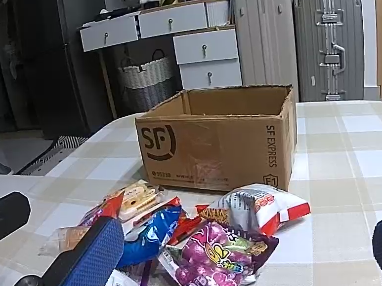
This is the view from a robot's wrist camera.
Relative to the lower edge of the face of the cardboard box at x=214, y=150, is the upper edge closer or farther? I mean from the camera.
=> closer
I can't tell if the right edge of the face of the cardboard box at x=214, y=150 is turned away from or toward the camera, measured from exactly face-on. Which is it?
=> toward the camera
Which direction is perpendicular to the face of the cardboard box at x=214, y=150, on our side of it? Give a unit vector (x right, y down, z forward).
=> (-0.44, 0.39, -0.81)
